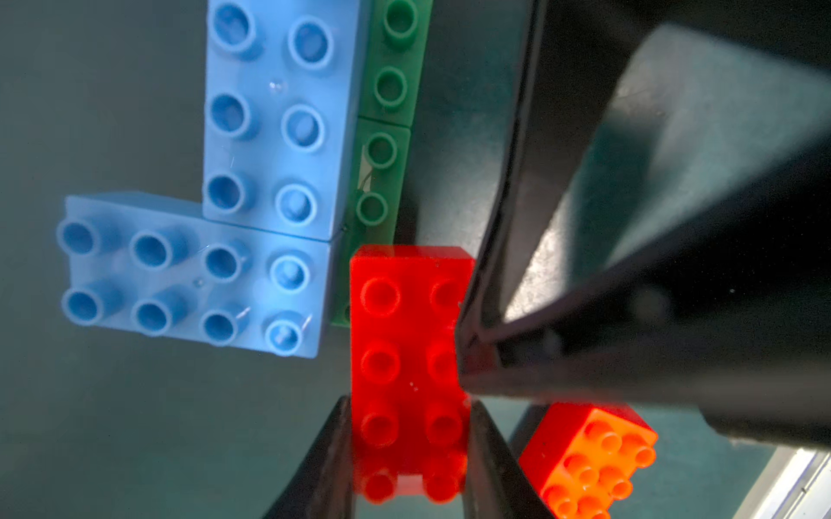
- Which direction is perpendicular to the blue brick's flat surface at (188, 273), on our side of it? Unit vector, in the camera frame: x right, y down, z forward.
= x=0.06, y=0.27, z=-0.96
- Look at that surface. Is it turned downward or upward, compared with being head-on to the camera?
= down
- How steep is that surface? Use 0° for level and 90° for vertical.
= 1 deg
